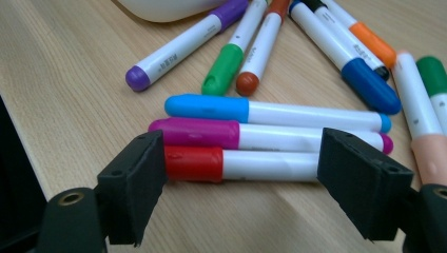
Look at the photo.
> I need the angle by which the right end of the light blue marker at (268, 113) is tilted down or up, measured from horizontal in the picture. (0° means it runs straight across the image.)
Down by 5 degrees.
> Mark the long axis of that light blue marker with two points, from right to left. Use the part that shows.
(390, 124) and (164, 103)
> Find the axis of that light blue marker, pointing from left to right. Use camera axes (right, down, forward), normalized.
(0.99, 0.09, 0.06)
